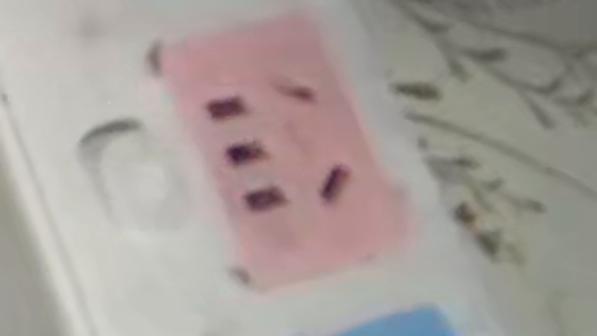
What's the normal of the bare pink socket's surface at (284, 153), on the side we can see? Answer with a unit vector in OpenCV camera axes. [0.80, -0.11, -0.59]
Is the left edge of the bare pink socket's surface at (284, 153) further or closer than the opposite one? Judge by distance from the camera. closer
